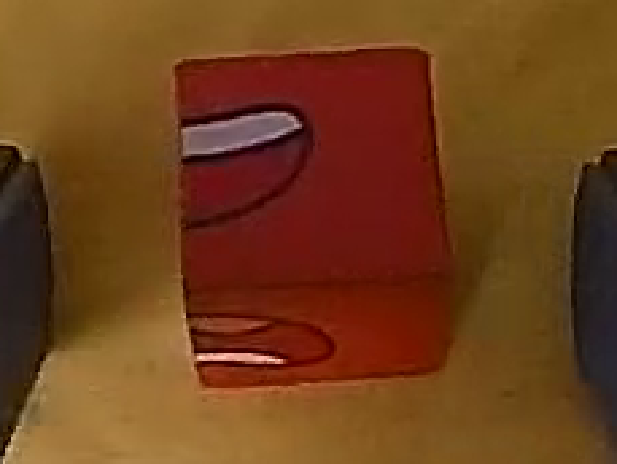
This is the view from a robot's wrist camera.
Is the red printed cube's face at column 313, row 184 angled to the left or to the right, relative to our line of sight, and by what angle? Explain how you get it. Normal (right, down, forward): x=-0.03, y=-0.35, z=-0.94
Result: left by 2°
